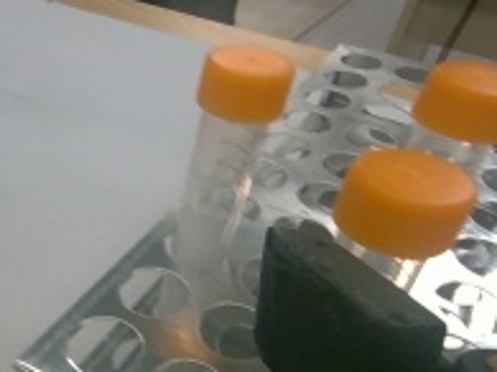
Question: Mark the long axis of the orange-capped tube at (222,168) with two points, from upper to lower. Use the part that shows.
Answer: (254,46) and (192,278)

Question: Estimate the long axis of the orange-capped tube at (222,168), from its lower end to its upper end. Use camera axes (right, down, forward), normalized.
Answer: [0.23, -0.81, -0.54]

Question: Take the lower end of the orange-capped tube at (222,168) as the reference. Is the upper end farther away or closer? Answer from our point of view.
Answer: closer

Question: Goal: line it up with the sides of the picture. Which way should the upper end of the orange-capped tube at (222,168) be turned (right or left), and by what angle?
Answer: turn it 15 degrees left

